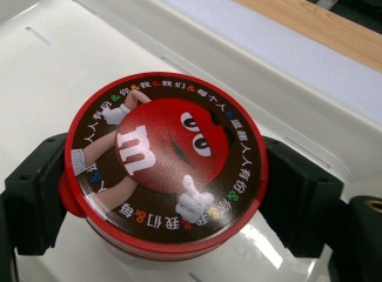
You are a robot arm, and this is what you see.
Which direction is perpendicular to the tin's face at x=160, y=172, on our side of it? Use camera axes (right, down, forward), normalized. x=0.20, y=-0.46, z=-0.87
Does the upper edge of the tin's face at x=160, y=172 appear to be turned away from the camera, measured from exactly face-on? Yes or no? Yes.
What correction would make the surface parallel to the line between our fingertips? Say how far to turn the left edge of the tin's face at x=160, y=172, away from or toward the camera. Turn it 1° away from the camera.
